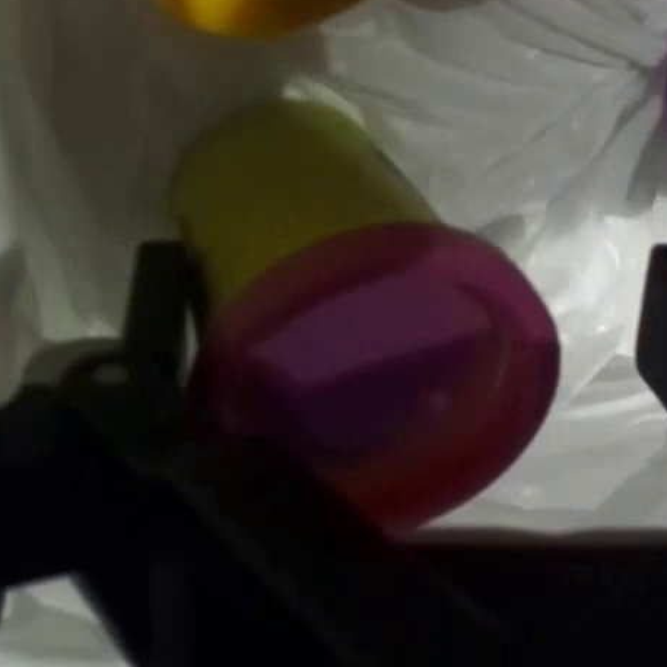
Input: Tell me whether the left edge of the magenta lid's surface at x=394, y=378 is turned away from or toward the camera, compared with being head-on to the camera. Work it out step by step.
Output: Normal (right, down, forward): x=0.28, y=0.49, z=-0.83
Result: Toward.
